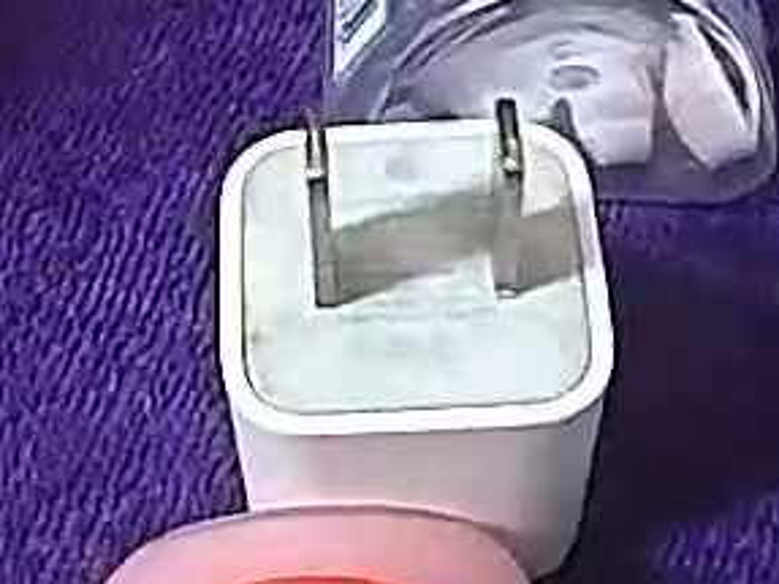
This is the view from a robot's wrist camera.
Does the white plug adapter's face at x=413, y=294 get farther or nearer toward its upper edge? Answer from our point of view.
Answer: Farther.
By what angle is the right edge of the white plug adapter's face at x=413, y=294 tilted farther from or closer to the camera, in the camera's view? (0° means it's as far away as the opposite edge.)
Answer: 2 degrees closer to the camera.
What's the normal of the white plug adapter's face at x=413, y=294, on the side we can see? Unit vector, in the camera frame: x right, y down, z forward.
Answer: (-0.05, -0.39, -0.92)
